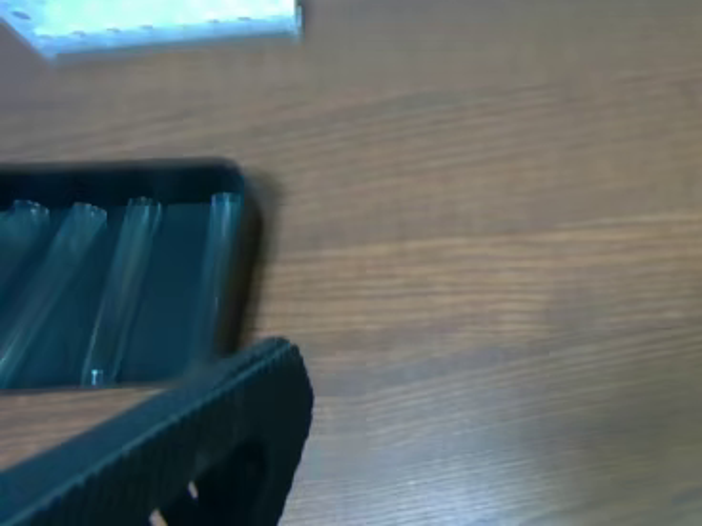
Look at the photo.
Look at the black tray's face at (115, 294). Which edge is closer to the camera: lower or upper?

Lower

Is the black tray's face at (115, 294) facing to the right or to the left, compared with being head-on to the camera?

Left

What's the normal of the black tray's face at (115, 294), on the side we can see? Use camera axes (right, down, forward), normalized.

(-0.28, -0.33, -0.90)

